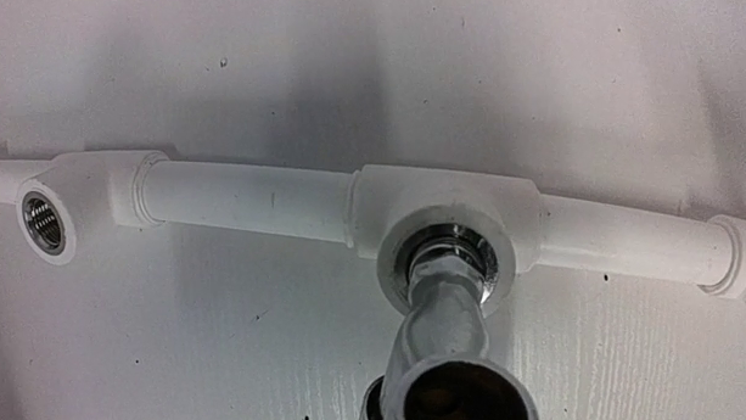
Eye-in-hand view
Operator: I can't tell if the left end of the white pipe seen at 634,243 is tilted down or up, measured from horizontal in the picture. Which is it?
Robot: Up.
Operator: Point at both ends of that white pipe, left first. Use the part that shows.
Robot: 538,226 and 731,262
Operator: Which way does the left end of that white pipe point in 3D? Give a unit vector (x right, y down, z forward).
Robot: x=-0.98, y=-0.13, z=0.13
